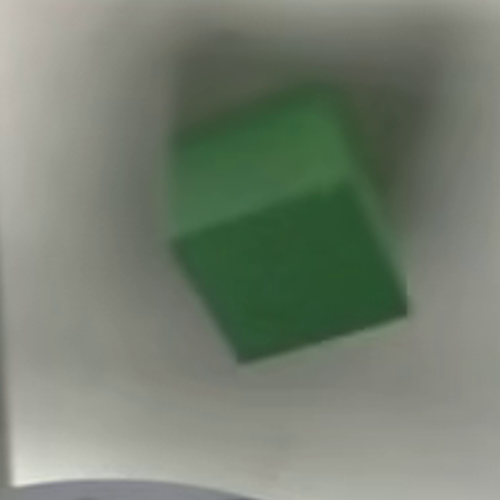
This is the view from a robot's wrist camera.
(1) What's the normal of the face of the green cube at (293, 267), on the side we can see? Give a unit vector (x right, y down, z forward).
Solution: (0.05, 0.61, -0.79)
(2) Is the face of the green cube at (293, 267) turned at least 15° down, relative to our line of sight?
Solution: Yes
